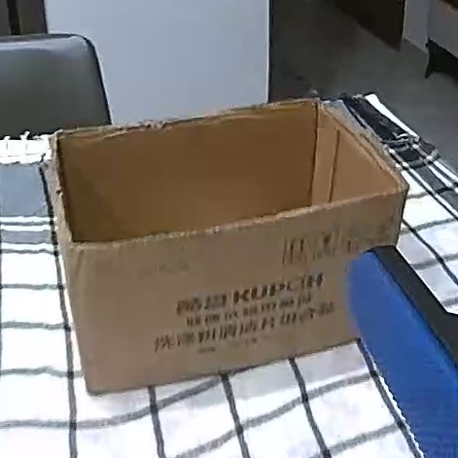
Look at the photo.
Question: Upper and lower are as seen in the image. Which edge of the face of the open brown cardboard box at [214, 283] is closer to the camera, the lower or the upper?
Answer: Upper

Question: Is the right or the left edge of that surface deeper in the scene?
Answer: Right

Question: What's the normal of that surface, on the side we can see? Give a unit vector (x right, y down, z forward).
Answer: (0.29, 0.61, -0.74)

